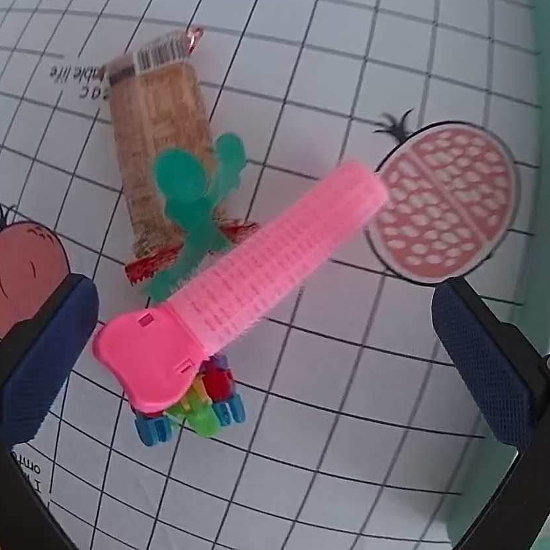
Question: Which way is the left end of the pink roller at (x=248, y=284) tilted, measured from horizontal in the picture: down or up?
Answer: down

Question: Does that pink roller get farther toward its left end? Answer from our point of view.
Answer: no

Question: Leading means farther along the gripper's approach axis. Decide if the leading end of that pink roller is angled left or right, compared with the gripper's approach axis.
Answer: right

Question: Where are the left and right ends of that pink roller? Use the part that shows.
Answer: (x=116, y=385) and (x=374, y=174)

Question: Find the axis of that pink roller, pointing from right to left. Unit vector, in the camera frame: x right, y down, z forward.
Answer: x=-0.71, y=0.62, z=-0.33

